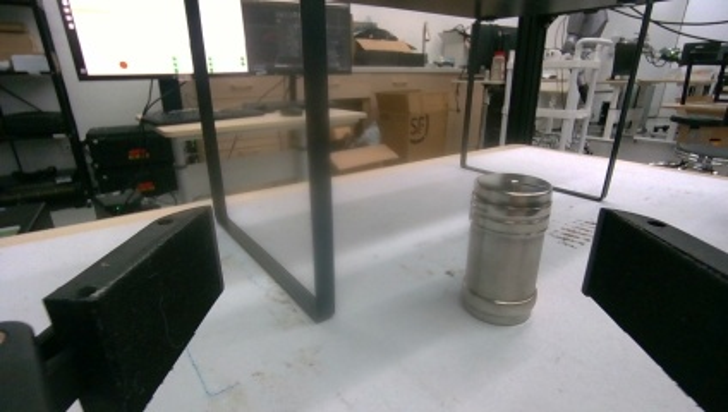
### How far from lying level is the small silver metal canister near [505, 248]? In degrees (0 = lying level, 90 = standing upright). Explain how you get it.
Ends: upper [513, 174]; lower [496, 324]
Axis, lower to upper (right, down, forward): (-0.03, -0.94, -0.34)
Up: (0.00, -0.94, -0.34)
Result: 88 deg

